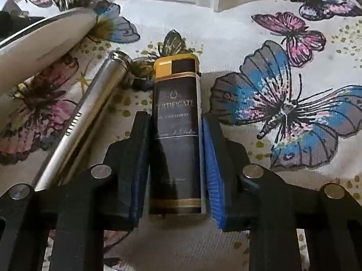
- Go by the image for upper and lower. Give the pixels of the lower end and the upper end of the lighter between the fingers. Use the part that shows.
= (176, 215) and (174, 54)
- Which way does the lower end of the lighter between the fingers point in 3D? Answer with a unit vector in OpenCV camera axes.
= x=0.02, y=0.94, z=-0.35
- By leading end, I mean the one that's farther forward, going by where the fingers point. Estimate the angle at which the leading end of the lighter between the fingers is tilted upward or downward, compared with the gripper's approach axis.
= upward by 37 degrees
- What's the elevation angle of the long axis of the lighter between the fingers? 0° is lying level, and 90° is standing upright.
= 5 degrees
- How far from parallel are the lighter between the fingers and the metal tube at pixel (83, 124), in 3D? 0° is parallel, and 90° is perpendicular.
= 20 degrees
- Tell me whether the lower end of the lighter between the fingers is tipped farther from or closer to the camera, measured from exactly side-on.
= closer to the camera
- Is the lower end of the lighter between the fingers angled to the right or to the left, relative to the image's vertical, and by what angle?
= to the right by 1 degree
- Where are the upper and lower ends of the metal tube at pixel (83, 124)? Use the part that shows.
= (124, 53) and (44, 194)
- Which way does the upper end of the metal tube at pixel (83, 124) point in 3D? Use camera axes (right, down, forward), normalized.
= x=0.30, y=-0.86, z=0.41
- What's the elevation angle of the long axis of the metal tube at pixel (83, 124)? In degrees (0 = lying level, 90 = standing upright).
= 1 degree
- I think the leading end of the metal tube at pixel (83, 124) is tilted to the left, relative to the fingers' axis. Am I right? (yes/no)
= no
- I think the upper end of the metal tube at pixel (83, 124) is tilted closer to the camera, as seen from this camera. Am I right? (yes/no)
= no
